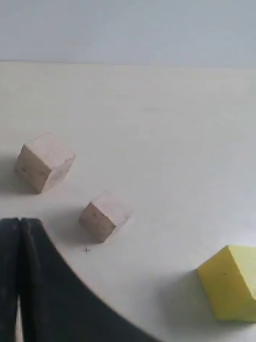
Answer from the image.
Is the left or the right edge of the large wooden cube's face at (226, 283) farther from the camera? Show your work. Normal (right, down, forward): [-0.85, -0.15, -0.50]
Result: Left
